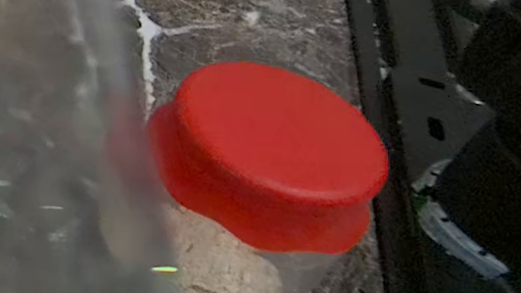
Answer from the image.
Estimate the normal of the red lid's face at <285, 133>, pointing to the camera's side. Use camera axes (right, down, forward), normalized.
[0.36, -0.62, -0.70]
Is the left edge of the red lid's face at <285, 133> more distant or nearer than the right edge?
Nearer.
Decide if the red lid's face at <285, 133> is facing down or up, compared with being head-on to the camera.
Up.
